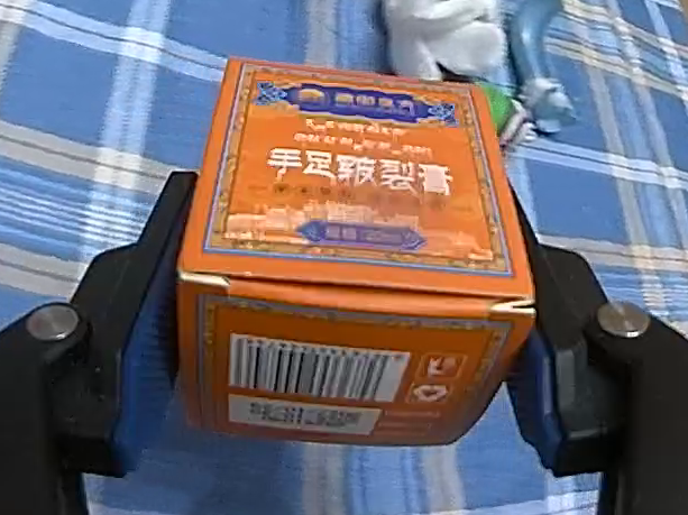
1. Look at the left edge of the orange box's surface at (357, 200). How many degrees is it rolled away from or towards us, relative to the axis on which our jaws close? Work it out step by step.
Normal (right, down, forward): [0.11, -0.63, -0.77]
Line between the fingertips: [1.00, 0.00, 0.01]
Result: 6° towards us
